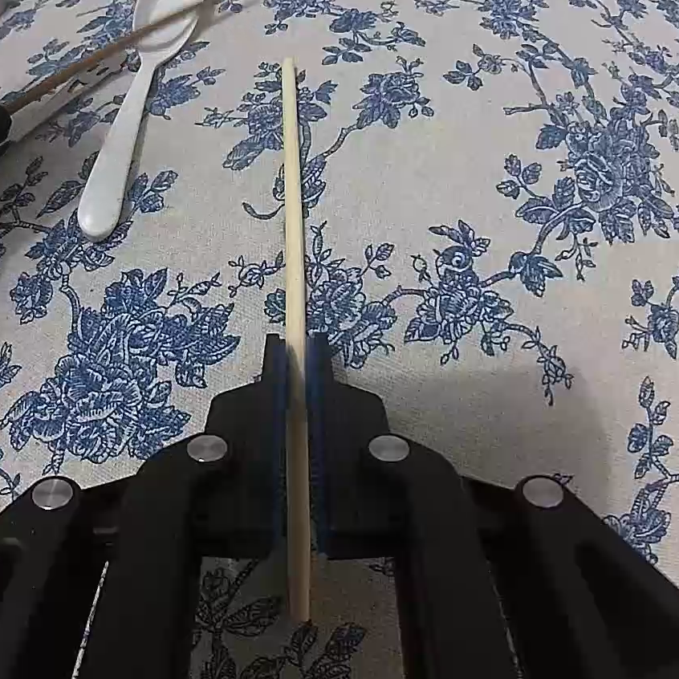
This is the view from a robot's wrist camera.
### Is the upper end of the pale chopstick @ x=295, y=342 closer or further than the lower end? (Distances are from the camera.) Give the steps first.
Ends: upper x=289, y=58; lower x=302, y=621
Axis, lower to upper (right, down, forward): [-0.06, -0.92, 0.39]
Result: Further

